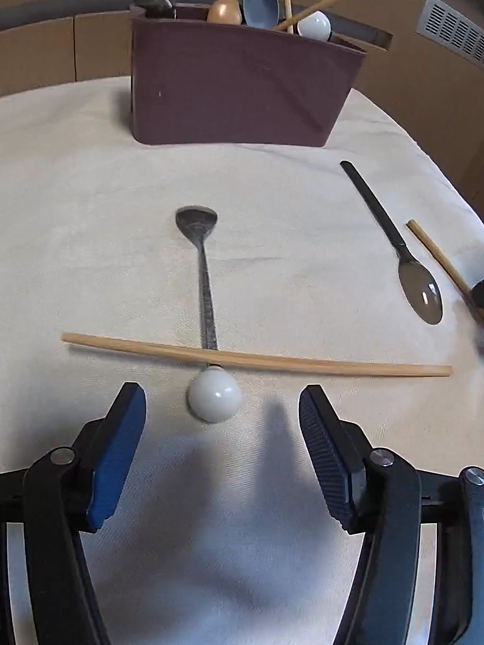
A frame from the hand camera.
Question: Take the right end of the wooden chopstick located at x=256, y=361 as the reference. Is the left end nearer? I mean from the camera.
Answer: yes

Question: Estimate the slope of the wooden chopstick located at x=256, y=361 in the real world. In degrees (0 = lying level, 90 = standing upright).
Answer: 2 degrees

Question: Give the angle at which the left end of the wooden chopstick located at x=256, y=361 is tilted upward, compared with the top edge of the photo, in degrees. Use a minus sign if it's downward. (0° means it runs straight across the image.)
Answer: 5

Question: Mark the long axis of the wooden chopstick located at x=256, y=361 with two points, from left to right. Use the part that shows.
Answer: x=61, y=336 and x=452, y=372

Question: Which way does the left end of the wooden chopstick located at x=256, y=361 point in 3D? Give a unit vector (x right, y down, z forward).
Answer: x=-0.97, y=-0.12, z=-0.19

